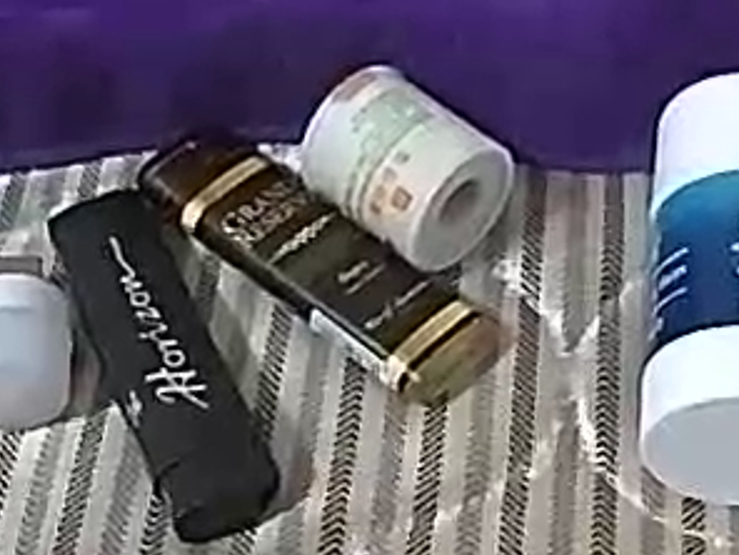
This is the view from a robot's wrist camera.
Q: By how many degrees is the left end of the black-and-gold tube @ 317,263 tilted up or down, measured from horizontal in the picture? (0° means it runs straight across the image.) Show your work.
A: Ends: left 156,148; right 479,378
Result: 35° up.
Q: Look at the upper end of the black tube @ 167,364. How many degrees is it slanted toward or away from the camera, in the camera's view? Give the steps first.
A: Ends: upper 97,193; lower 240,535
Axis, lower to upper (right, down, forward): [-0.38, -0.70, 0.61]
Result: 38° away from the camera.
